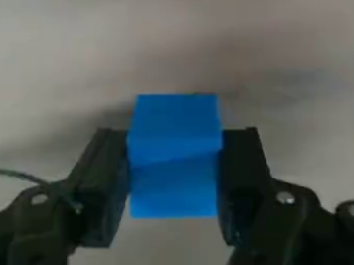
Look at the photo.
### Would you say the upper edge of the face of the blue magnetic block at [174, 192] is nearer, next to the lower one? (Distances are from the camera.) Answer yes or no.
Yes.

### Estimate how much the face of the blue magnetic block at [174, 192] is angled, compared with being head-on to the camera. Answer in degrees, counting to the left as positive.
6

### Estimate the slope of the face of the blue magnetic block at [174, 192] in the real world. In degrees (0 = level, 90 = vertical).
3°.

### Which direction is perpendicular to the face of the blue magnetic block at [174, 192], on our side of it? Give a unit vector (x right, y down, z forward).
x=-0.07, y=0.53, z=-0.85

